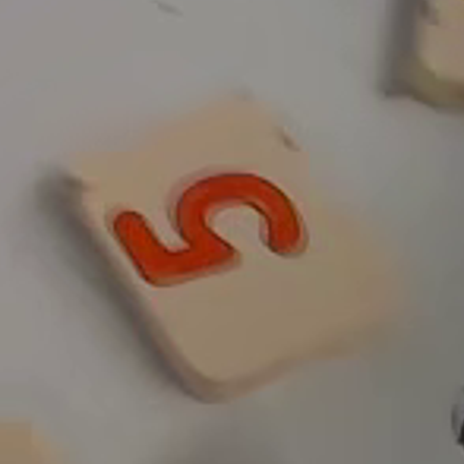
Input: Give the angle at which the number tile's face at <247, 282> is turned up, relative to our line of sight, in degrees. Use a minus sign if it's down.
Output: 33
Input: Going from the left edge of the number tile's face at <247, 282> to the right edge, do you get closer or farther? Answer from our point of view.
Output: farther
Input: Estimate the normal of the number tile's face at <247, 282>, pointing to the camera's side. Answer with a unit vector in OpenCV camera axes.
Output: x=0.25, y=-0.55, z=-0.80
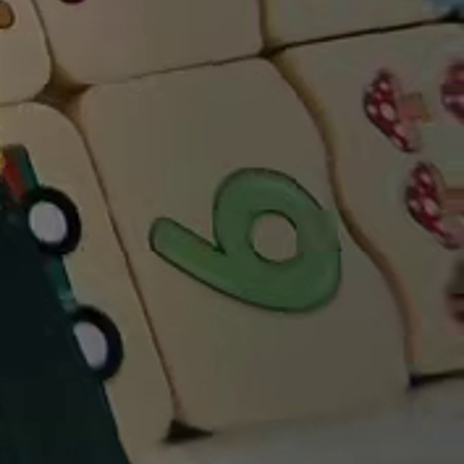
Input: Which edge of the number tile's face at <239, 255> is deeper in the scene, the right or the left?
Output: the right edge
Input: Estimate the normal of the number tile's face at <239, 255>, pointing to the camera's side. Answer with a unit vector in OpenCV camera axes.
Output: x=0.56, y=-0.13, z=-0.82
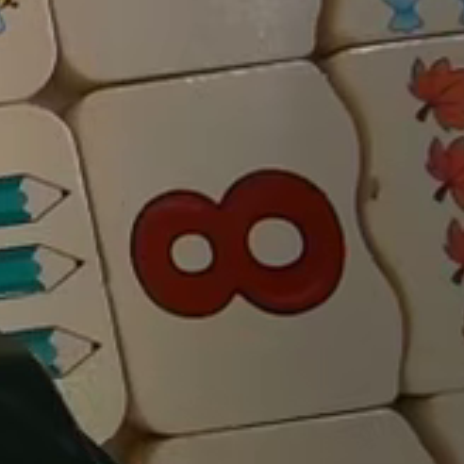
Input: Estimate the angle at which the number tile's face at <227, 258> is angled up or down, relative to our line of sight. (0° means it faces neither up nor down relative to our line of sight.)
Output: up by 7°
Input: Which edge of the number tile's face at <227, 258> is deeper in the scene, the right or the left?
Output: the right edge
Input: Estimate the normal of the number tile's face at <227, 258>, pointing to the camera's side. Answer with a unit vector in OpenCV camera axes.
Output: x=0.46, y=-0.13, z=-0.88
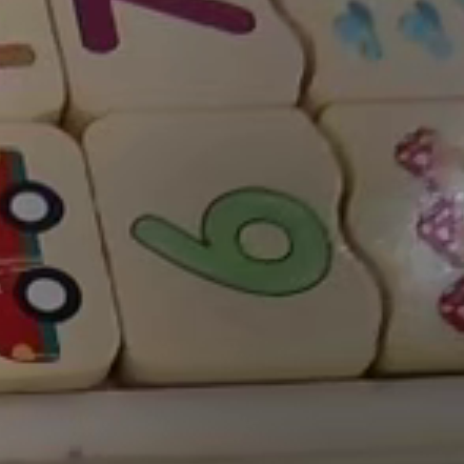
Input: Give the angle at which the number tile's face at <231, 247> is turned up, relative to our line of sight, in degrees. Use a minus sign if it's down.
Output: 43
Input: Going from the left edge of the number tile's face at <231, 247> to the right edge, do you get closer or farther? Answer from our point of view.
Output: farther
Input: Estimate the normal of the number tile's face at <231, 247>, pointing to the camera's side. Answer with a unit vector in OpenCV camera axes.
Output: x=0.31, y=-0.65, z=-0.69
